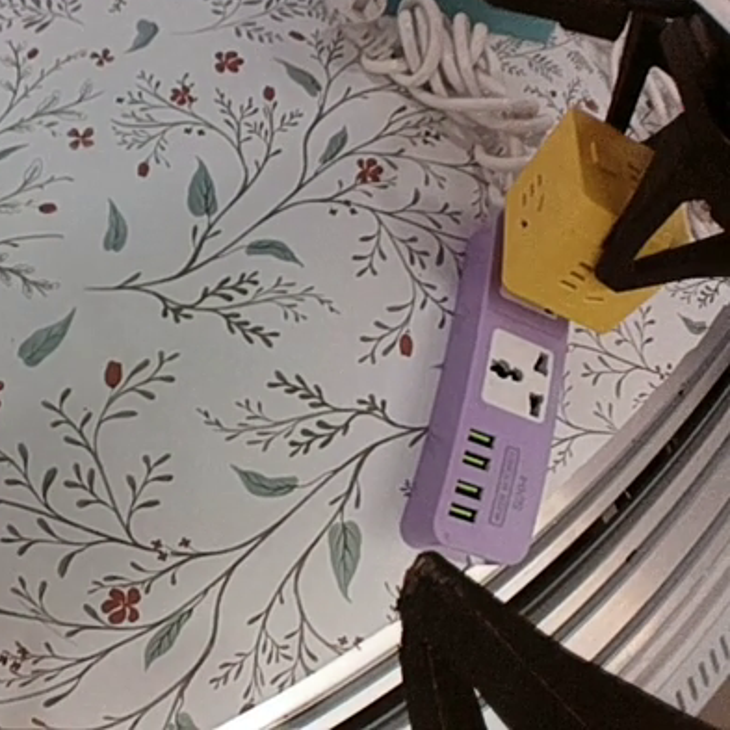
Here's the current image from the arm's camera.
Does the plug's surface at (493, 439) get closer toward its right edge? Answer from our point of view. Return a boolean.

False

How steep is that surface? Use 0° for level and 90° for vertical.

0°.

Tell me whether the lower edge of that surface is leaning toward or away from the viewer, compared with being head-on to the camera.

Toward.

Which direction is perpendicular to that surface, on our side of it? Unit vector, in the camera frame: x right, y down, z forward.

(0.35, -0.25, -0.90)

